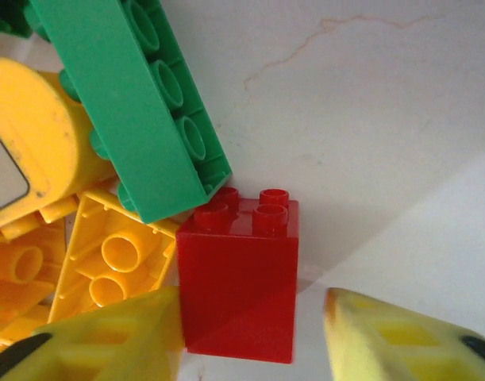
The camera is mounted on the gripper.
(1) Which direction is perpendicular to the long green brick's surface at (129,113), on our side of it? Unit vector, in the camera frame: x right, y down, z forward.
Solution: (-0.15, 0.26, -0.95)
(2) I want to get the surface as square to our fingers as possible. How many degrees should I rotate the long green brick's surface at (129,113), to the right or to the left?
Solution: turn it right by 6°
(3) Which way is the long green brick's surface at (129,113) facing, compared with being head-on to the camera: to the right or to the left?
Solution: left
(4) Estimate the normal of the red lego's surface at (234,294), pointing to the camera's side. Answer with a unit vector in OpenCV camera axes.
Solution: (-0.10, 0.27, -0.96)
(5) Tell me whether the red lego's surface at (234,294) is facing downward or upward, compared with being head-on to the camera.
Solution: down
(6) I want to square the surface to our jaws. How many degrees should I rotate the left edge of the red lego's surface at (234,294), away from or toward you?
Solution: turn it toward me by 3°
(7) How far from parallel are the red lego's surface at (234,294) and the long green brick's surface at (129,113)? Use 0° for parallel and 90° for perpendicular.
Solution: 3°
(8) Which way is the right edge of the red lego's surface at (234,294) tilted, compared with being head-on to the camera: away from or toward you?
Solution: toward
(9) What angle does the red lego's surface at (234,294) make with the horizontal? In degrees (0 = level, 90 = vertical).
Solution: 4°
